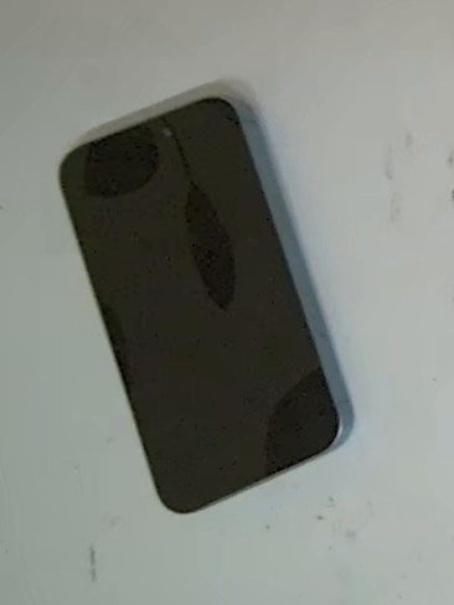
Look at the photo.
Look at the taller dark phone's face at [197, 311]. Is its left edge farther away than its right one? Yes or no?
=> Yes
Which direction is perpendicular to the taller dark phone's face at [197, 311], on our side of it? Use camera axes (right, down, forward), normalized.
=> x=-0.61, y=0.02, z=-0.79
